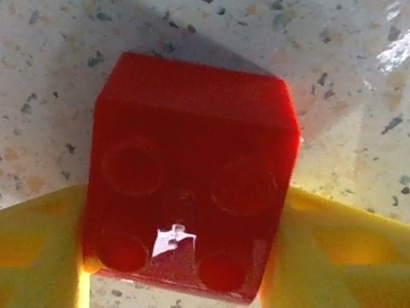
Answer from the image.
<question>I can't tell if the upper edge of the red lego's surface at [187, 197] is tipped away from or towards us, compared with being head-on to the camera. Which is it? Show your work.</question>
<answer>Normal (right, down, forward): [-0.02, 0.52, -0.86]
Result: Towards</answer>
